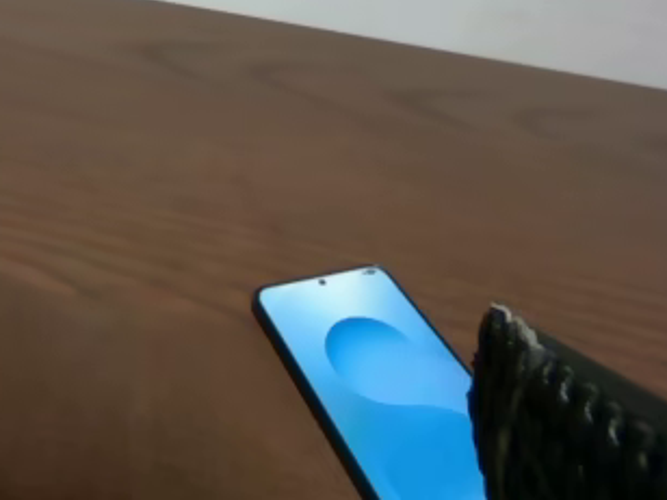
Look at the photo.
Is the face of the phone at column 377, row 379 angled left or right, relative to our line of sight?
Right.
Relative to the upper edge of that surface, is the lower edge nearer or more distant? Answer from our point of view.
Nearer.
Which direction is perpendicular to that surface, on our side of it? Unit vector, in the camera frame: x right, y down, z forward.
(0.28, -0.72, -0.63)
